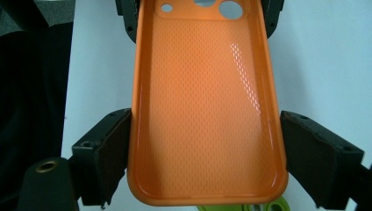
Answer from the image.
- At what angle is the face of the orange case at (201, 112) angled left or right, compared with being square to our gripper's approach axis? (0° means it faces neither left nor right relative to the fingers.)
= 1 degree right
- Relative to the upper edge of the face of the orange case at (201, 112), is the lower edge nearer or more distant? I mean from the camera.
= Nearer
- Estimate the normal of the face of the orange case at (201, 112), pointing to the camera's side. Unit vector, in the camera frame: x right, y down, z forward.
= (0.03, -0.31, -0.95)
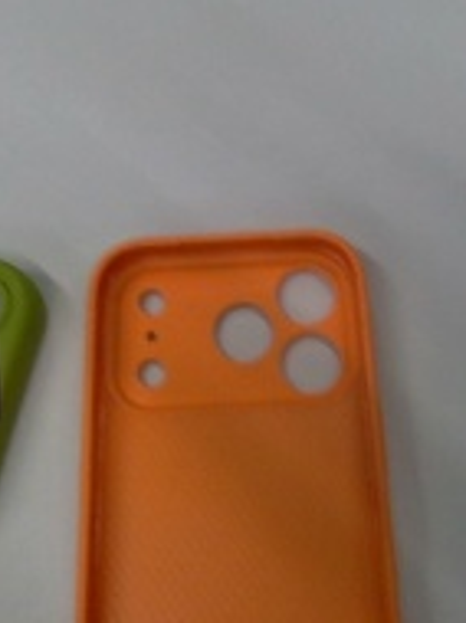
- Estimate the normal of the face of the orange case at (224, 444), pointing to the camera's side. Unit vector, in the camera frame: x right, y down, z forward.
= (-0.09, -0.30, -0.95)
